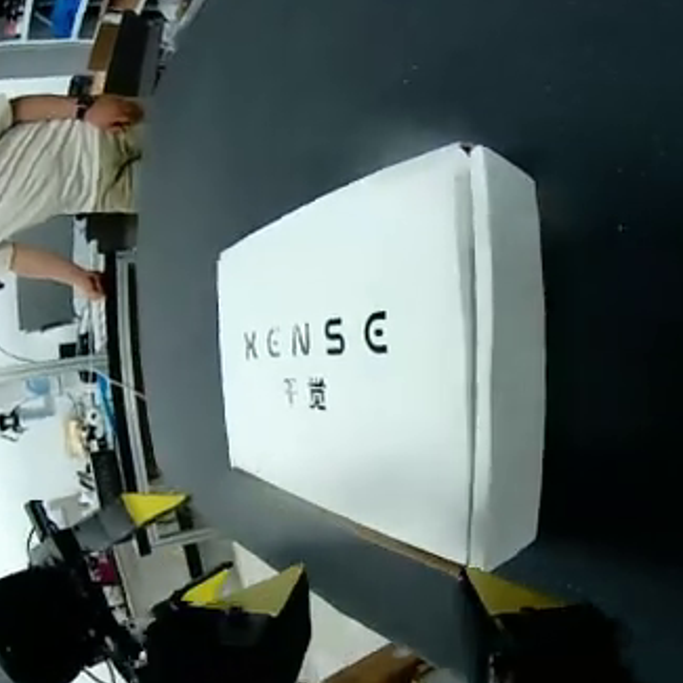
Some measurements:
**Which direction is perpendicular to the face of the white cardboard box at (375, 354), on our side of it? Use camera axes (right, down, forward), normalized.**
[-0.80, 0.05, -0.59]

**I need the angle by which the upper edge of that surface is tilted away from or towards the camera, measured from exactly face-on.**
6° towards

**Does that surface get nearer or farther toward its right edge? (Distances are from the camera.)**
nearer

